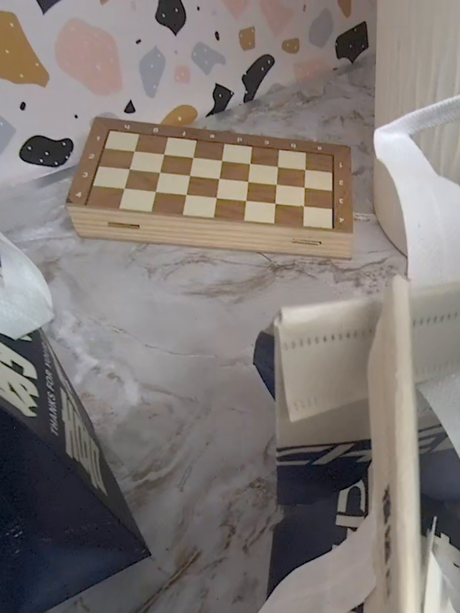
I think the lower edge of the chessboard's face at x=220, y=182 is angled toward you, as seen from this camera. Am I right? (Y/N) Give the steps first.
Normal (right, down, forward): (-0.08, -0.70, -0.71)
Result: Y

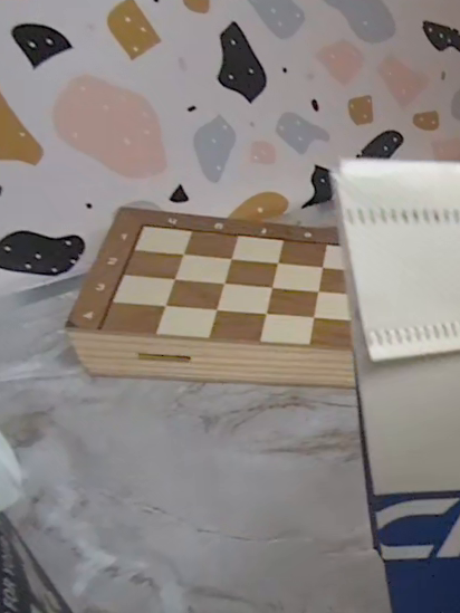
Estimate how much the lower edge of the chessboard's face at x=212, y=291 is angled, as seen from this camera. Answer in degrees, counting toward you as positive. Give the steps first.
Normal (right, down, forward): (-0.18, -0.79, -0.58)
Result: 54

